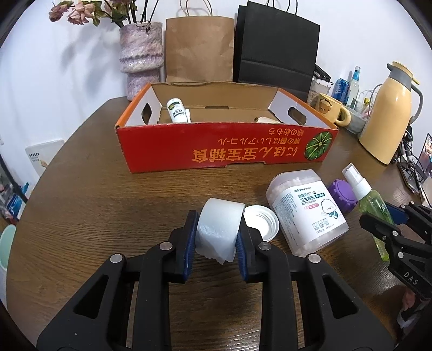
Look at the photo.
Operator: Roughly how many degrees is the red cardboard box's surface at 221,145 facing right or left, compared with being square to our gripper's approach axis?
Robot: 11 deg right
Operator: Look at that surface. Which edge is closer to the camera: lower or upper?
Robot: upper
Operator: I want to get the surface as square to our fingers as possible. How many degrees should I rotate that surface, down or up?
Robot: turn it 31 deg up
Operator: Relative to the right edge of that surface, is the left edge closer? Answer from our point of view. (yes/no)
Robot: yes
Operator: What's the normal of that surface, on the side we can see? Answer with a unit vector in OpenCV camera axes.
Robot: [0.18, 0.73, -0.66]
